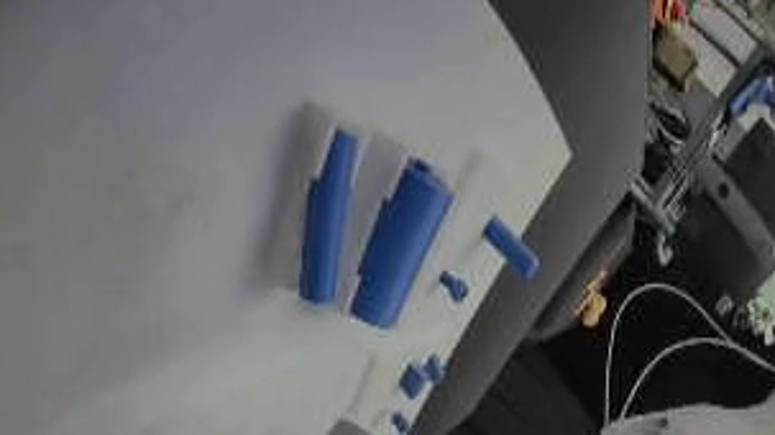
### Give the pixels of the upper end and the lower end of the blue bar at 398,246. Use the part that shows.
434,170 and 366,322

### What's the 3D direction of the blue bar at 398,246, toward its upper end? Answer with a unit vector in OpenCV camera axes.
[0.43, -0.87, -0.25]

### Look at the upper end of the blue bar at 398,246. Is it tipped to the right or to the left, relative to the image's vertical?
to the right

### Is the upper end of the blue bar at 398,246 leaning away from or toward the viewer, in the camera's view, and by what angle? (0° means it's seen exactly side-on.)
toward the viewer by 18 degrees

